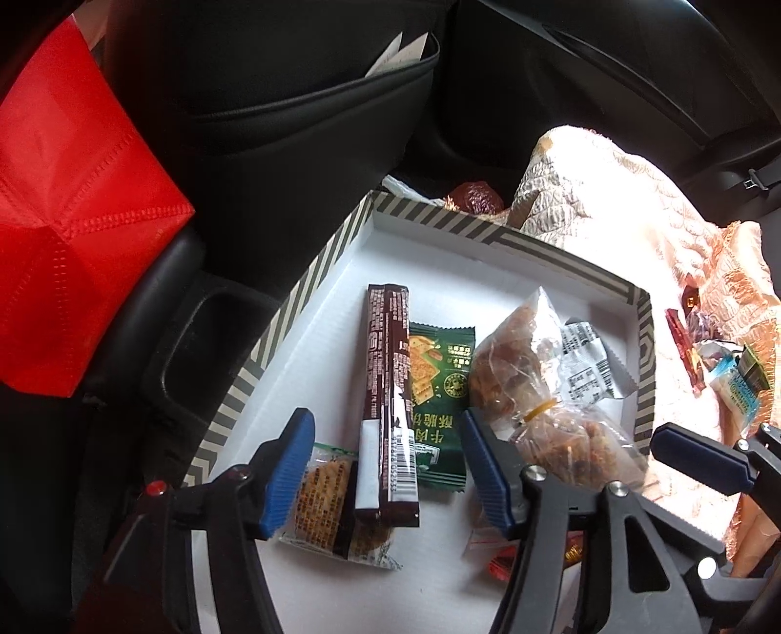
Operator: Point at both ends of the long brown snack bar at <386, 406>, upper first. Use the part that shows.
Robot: <386, 284> and <387, 527>
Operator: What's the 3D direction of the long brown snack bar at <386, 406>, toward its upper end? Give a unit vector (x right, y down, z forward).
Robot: x=-0.01, y=-0.71, z=0.70
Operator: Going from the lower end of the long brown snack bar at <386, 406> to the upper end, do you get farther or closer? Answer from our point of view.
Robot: farther
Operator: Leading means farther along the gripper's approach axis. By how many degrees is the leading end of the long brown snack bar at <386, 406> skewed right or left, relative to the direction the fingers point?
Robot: 0 degrees
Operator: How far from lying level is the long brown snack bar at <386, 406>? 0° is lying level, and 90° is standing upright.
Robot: 14 degrees
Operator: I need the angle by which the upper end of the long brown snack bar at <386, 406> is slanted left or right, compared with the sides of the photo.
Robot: 0 degrees
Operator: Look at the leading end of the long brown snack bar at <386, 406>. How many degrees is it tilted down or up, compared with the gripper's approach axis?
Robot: 34 degrees up
